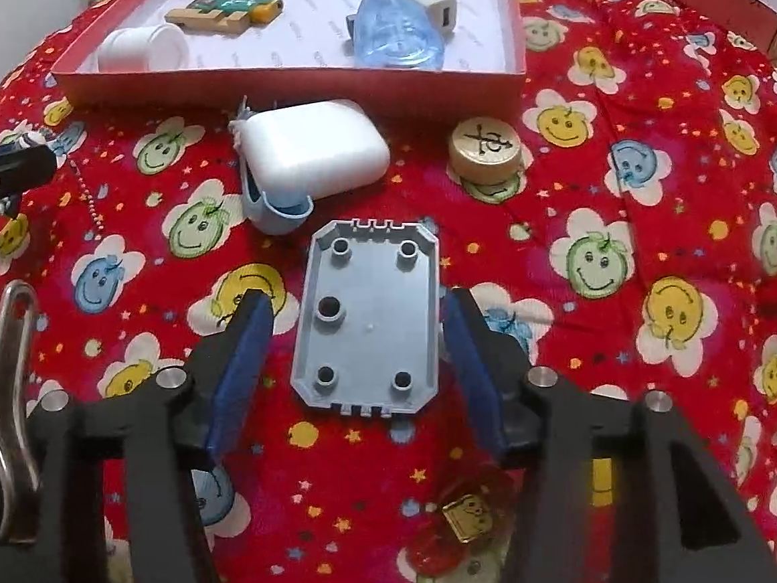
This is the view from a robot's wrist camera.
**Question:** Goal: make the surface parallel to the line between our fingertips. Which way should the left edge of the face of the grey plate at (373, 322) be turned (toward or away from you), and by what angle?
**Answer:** turn it toward me by 4 degrees

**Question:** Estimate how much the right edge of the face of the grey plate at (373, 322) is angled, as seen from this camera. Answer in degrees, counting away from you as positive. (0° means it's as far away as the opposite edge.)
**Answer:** -2

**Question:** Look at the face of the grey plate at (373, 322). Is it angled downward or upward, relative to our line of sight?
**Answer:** up

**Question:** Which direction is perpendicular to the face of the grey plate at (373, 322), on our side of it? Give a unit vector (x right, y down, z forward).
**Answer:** (-0.01, -0.36, -0.93)

